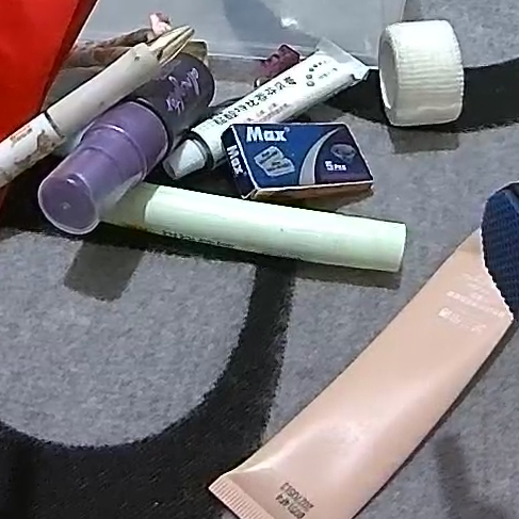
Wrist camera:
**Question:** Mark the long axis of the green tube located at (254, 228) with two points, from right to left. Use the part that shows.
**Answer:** (404, 252) and (105, 197)

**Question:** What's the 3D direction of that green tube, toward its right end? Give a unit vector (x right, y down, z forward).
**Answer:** (0.98, 0.19, -0.05)

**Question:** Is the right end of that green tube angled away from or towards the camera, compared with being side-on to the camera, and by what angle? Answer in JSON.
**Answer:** {"direction": "towards", "degrees": 4}

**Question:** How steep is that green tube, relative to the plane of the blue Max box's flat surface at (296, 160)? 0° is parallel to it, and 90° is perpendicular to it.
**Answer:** 19°.

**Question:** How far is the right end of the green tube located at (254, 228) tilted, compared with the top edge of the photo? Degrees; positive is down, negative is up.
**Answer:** 10

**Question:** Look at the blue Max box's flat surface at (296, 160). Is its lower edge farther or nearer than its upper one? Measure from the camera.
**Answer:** Nearer.

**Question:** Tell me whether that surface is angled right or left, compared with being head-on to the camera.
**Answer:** Right.

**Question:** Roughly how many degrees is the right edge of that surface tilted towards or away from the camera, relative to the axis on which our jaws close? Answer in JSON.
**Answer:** {"direction": "away", "degrees": 19}

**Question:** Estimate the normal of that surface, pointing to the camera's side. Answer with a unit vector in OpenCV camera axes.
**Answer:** (0.39, -0.48, -0.79)

